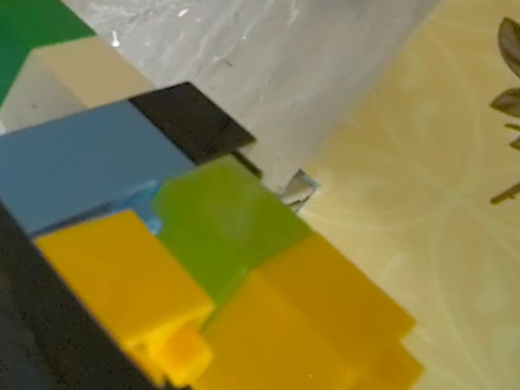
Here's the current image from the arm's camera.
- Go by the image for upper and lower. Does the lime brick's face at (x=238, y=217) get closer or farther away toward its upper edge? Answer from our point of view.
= Farther away
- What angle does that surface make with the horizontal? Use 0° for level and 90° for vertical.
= 89°
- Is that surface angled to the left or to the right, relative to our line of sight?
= Right
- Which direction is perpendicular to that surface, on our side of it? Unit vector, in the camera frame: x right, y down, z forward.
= x=0.49, y=-0.65, z=-0.59
